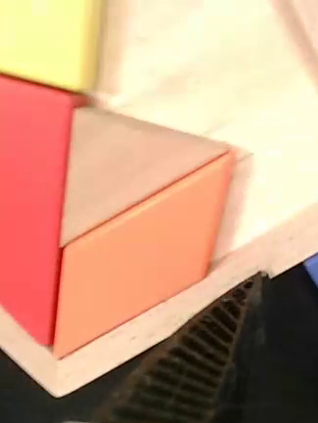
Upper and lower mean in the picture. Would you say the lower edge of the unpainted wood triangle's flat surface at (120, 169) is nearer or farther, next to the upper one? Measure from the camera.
Farther

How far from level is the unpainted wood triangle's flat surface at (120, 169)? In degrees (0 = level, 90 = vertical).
4°

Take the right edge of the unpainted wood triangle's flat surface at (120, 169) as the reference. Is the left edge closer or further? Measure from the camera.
Further

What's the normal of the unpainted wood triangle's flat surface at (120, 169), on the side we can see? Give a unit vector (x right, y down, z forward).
x=-0.19, y=0.27, z=-0.94

